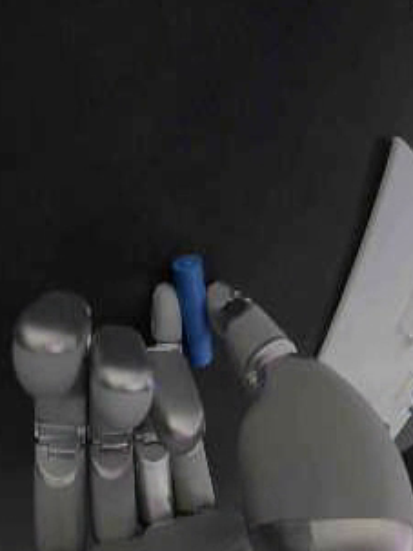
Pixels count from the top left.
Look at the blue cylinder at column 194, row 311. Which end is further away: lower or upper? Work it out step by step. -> Ends: upper column 185, row 255; lower column 202, row 366
Axis, lower to upper (right, down, forward): (-0.14, -0.91, -0.39)
Result: lower
